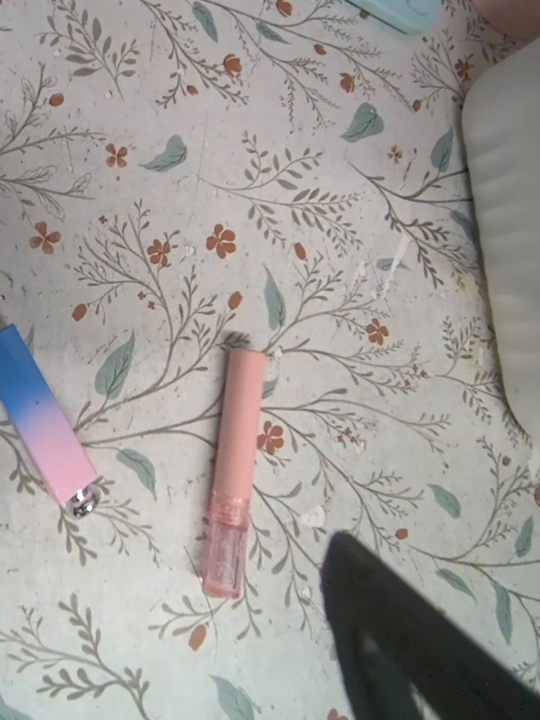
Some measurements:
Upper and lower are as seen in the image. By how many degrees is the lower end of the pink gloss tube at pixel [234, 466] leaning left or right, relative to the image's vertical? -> 7° left
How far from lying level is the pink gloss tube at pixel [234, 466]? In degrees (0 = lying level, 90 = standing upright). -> 4°
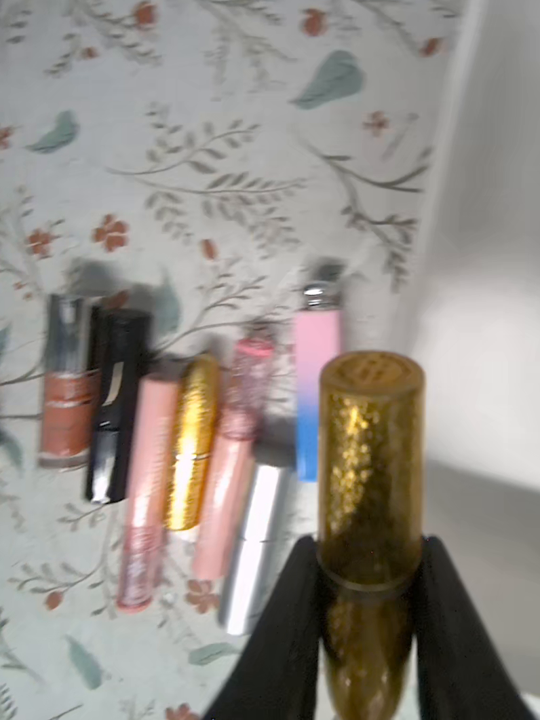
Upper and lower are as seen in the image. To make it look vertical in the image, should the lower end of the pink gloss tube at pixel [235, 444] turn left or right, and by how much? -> turn it 11° right
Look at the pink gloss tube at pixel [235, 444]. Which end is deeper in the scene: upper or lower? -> lower
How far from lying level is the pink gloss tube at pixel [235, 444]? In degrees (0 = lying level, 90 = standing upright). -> 3°
